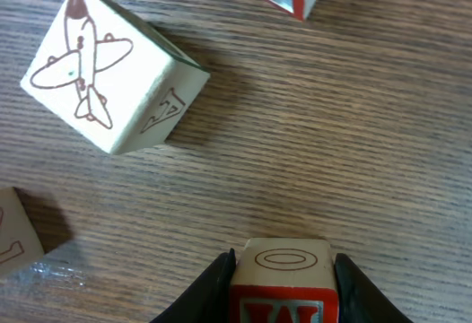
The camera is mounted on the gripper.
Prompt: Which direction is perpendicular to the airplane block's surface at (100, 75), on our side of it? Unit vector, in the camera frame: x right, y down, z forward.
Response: [-0.22, 0.17, -0.96]

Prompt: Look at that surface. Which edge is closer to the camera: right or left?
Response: Right

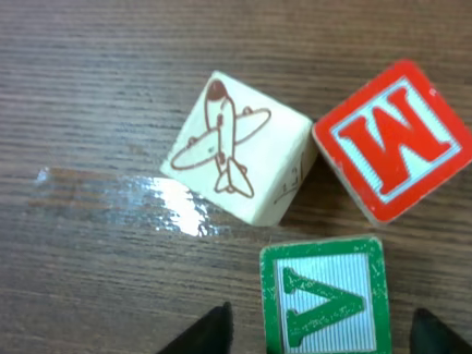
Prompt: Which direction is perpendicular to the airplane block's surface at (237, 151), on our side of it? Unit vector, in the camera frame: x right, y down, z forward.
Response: [-0.34, -0.13, -0.93]

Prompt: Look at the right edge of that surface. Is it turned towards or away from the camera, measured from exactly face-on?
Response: Towards

